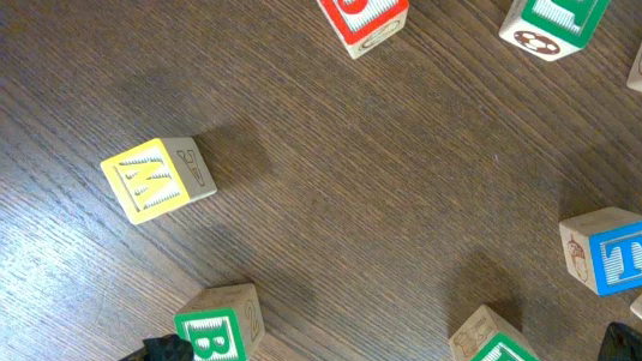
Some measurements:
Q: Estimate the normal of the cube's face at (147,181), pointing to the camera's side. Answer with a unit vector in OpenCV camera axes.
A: x=-0.17, y=0.12, z=-0.98
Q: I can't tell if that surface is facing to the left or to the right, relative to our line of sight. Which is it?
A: To the left.
